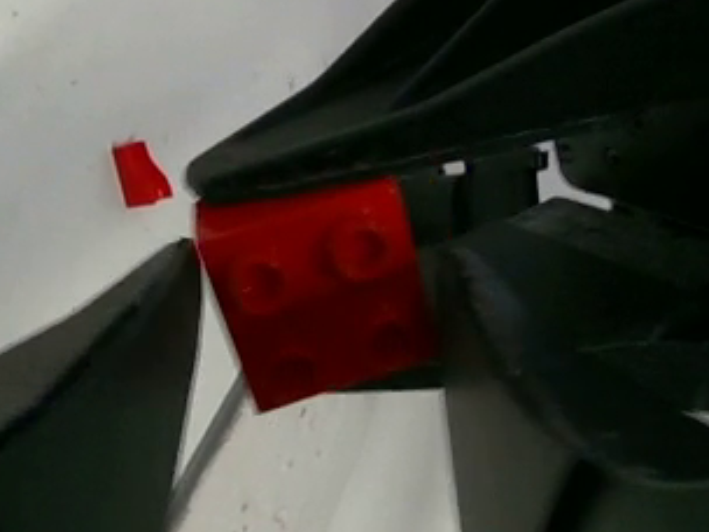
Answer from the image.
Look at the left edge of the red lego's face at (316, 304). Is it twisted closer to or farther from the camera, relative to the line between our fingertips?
closer
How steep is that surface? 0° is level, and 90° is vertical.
54 degrees
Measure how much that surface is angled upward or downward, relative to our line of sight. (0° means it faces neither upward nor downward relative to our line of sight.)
down by 24 degrees
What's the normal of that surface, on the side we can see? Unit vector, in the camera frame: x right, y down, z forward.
(0.19, 0.36, -0.91)
